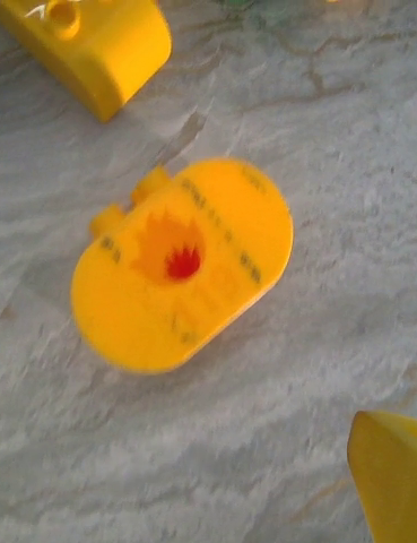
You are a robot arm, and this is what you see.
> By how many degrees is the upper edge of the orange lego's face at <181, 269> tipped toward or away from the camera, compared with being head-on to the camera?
1 deg toward
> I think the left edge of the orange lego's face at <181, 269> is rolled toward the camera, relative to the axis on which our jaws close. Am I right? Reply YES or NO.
YES
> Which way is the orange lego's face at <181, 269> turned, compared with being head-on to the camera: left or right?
Right
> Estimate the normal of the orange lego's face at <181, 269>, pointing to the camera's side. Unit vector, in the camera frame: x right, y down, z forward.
x=0.27, y=0.01, z=-0.96
